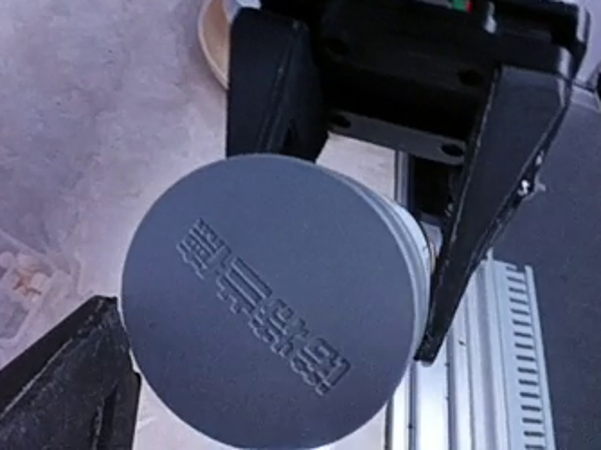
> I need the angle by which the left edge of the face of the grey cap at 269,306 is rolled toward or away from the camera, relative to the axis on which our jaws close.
5 degrees away.
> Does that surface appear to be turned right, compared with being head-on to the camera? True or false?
False.
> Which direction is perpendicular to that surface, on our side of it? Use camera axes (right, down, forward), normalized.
(-0.24, -0.07, -0.97)
